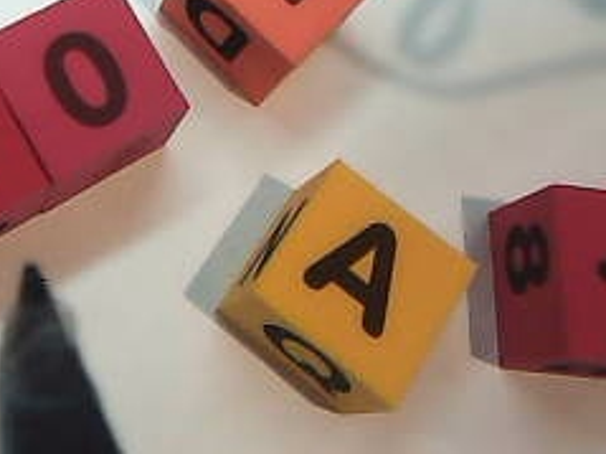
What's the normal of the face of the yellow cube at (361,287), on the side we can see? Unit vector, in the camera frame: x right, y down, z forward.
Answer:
(0.27, -0.16, -0.95)
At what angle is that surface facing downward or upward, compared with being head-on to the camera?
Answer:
upward by 7 degrees
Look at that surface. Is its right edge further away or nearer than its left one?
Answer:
further away
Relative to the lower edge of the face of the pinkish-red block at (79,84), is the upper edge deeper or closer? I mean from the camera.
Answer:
deeper
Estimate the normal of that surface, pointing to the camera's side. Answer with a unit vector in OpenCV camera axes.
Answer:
(0.28, -0.17, -0.95)
